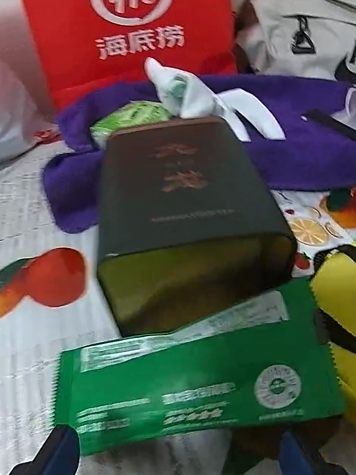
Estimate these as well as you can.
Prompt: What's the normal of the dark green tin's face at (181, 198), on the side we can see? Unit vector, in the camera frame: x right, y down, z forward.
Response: [-0.08, -0.74, -0.67]

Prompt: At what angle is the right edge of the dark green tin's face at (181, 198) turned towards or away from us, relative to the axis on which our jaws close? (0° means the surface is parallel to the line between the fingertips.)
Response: Towards by 5 degrees

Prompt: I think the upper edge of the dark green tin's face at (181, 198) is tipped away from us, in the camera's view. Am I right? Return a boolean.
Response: True

